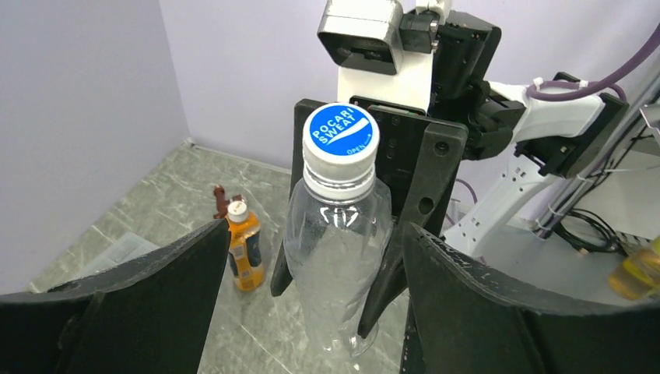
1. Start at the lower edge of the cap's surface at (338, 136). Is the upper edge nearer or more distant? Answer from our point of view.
more distant
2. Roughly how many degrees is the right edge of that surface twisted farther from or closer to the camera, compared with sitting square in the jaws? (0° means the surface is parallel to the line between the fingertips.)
farther by 2°
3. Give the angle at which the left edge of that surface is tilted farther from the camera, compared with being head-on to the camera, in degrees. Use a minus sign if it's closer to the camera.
-5
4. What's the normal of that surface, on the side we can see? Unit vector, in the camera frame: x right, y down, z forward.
(0.05, -0.48, -0.88)
